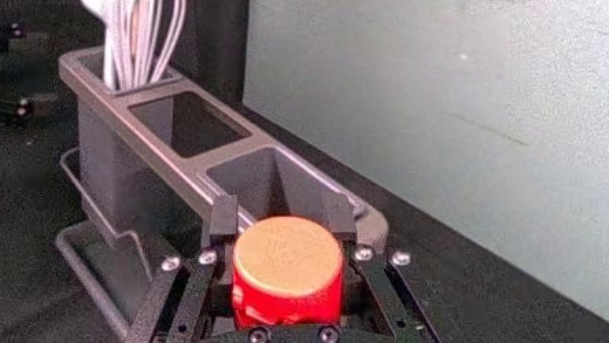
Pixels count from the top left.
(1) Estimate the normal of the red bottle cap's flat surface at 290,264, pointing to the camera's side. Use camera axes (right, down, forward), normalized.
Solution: (0.01, -0.84, -0.54)
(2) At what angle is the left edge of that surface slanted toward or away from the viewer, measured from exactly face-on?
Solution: 0 deg.
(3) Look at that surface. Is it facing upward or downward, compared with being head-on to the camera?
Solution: Up.
